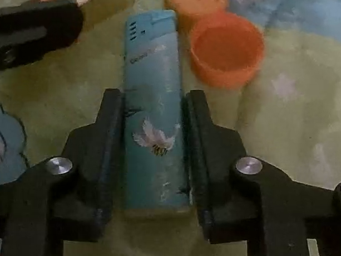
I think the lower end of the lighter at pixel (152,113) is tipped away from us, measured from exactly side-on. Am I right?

No

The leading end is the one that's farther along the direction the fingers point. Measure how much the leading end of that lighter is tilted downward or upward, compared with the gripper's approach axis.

Upward by 34 degrees

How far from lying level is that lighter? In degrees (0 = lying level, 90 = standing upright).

0 degrees

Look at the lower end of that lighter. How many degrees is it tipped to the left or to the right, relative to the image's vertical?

To the right by 3 degrees

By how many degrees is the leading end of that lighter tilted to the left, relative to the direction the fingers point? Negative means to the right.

3

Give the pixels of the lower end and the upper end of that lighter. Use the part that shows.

(157,216) and (148,10)

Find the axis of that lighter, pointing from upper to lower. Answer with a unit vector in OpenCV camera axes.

x=0.07, y=0.93, z=-0.37

